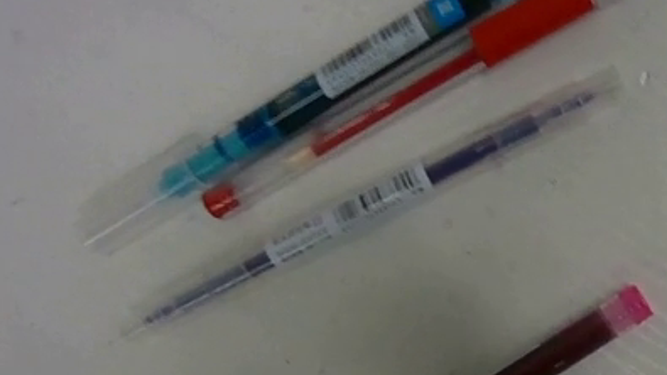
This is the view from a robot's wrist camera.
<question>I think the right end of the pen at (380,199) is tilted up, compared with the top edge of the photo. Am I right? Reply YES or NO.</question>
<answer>YES</answer>
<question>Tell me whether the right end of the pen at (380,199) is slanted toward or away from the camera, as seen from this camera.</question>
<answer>Toward</answer>
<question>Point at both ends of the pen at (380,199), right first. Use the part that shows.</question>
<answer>(617,78) and (127,331)</answer>
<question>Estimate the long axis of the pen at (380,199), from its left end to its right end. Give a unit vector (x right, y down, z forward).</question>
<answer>x=0.83, y=-0.46, z=-0.33</answer>
